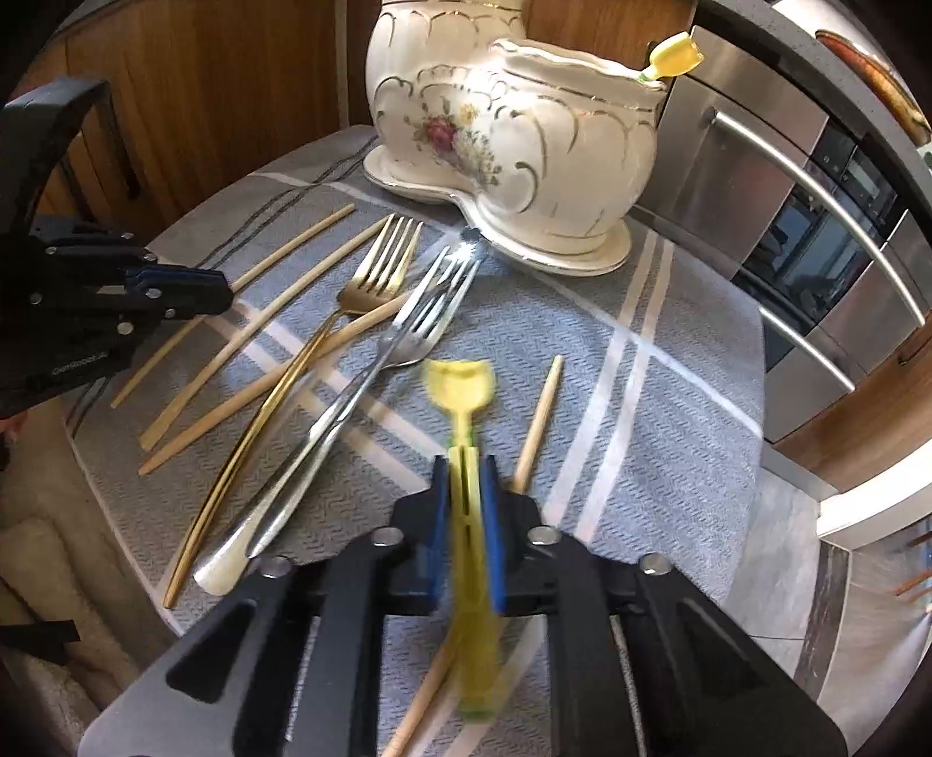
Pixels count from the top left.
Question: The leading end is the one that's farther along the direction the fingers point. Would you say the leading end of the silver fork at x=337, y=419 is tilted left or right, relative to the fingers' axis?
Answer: right

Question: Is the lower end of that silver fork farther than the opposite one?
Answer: nope

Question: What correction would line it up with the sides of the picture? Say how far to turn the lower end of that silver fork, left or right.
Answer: turn it 39° right

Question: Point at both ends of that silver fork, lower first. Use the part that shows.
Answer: x=209, y=593 and x=483, y=254

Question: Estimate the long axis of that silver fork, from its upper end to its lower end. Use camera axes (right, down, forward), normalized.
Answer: x=-0.51, y=0.72, z=-0.47

